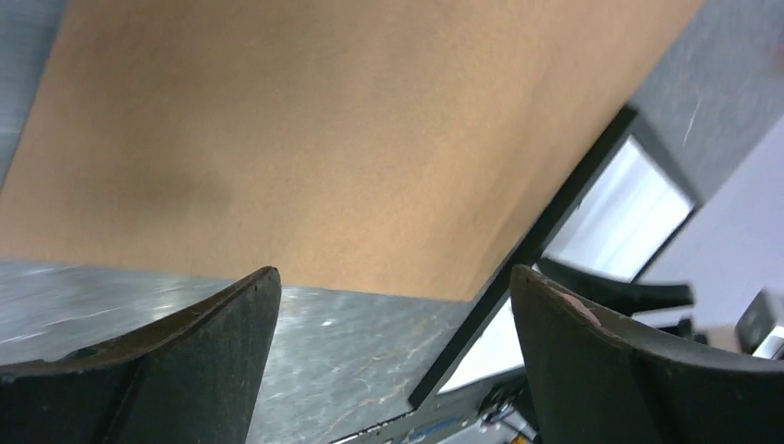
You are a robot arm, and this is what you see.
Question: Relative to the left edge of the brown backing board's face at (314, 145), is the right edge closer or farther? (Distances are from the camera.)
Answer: Farther

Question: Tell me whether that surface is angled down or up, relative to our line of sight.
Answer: Down

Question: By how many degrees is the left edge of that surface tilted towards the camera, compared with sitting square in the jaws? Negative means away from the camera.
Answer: 33

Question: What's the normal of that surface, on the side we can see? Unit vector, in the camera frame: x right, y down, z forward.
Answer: x=0.54, y=0.57, z=-0.62

